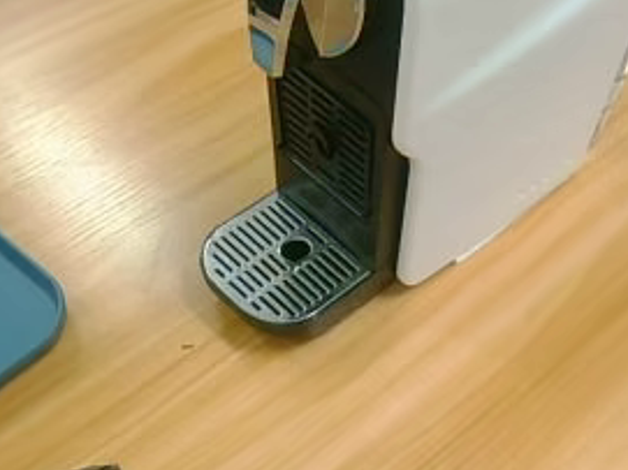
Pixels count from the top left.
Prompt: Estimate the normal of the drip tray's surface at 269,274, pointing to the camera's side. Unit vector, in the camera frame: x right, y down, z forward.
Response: [0.03, -0.68, -0.73]

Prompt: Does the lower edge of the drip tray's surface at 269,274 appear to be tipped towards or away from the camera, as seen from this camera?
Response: Towards the camera.

